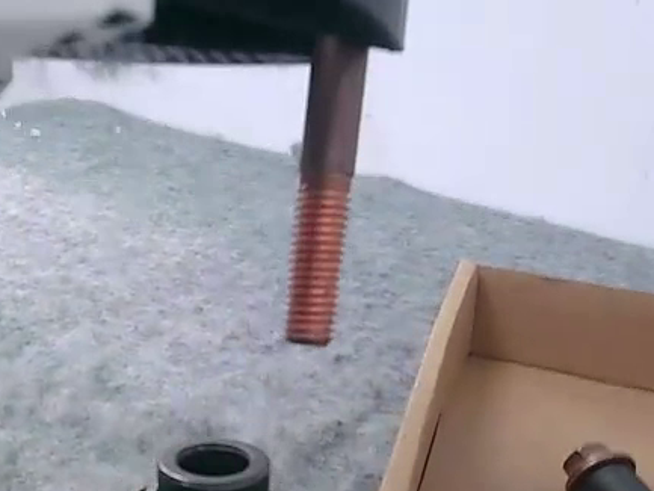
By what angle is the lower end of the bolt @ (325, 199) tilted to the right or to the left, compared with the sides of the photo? 7° left.
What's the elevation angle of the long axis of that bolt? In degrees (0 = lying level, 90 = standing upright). 74°.
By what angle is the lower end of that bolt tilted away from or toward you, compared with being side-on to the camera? 1° away.
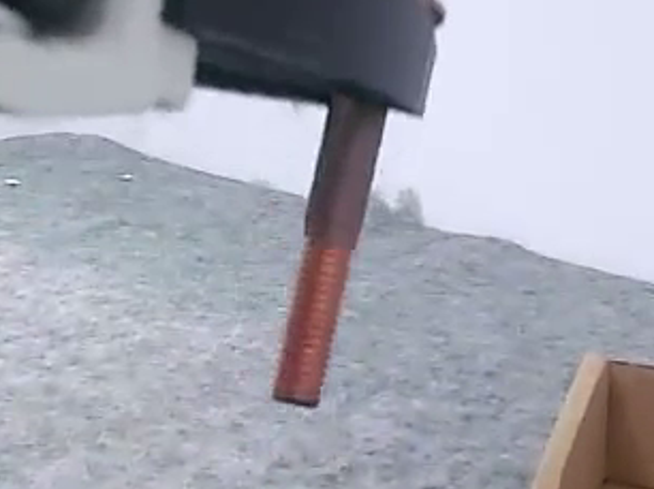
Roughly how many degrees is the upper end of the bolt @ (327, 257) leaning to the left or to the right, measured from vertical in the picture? 12° right.
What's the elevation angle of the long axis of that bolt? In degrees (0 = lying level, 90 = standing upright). 72°.
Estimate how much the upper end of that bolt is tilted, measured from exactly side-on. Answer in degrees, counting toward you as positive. 4
